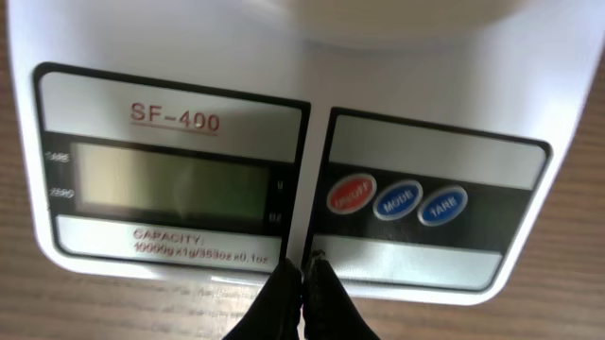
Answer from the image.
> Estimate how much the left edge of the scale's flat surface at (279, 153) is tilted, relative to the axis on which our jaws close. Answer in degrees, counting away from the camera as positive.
-4
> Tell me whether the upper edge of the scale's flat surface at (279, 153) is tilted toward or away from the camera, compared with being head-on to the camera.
toward the camera
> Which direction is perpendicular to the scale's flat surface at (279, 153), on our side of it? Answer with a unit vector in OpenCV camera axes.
(0.06, 0.34, -0.94)
